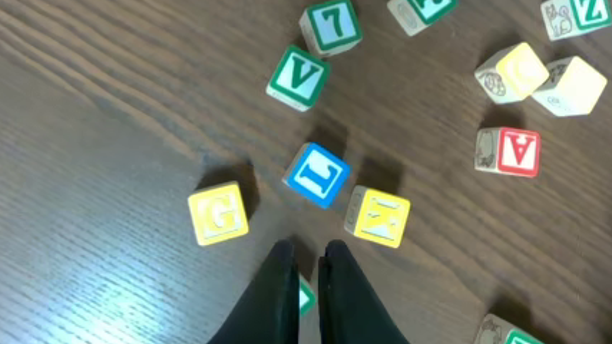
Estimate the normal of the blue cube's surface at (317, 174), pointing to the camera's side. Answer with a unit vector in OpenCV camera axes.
(0.17, 0.04, -0.98)

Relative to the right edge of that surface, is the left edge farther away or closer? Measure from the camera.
closer

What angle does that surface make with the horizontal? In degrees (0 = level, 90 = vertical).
1°

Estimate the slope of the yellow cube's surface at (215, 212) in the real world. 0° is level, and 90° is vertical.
2°

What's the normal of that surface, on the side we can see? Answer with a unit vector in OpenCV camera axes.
(0.17, 0.03, -0.98)

